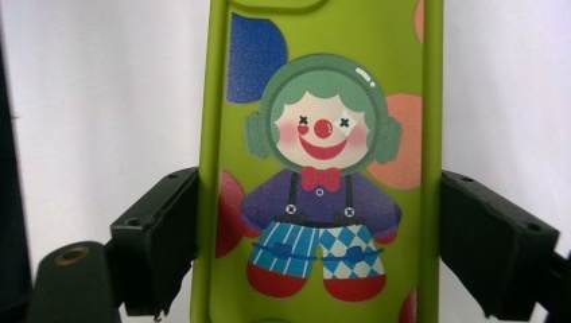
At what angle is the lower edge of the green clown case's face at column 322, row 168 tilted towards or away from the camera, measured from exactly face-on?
3 degrees towards the camera

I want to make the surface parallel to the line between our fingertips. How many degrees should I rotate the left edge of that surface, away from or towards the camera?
Turn it 2 degrees towards the camera

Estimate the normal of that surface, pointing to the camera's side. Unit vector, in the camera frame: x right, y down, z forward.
x=-0.03, y=-0.08, z=-1.00

